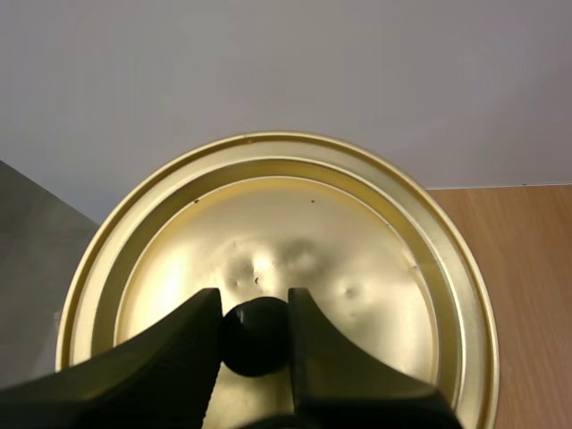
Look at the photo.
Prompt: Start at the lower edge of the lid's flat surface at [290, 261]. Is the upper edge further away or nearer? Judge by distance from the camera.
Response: Further away.

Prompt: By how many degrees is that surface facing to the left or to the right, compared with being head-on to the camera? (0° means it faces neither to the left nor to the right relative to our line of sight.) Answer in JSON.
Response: {"direction": "left", "degrees": 7}

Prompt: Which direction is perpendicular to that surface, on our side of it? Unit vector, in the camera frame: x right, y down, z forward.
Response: [-0.13, -0.30, -0.94]

